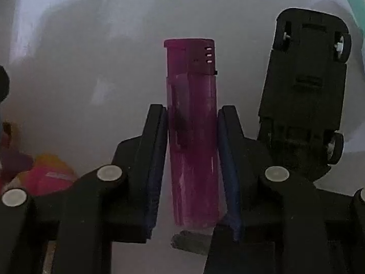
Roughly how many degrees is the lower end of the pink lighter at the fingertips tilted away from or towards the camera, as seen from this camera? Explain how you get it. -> Ends: lower <196, 228>; upper <189, 38>
Axis, upper to lower (right, down, forward): [0.04, 0.98, 0.18]
Result: away by 11 degrees
